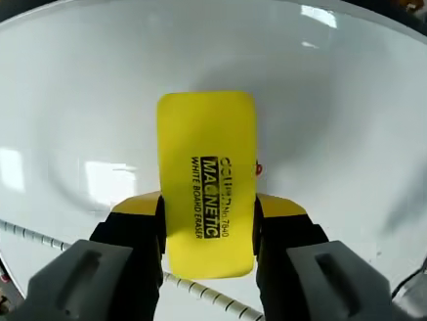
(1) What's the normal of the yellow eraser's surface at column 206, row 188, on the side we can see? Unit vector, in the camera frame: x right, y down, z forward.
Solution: x=0.02, y=0.17, z=-0.98
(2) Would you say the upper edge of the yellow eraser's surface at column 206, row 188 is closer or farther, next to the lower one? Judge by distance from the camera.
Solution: Closer.
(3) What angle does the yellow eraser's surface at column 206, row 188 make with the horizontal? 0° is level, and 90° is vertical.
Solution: 3°.
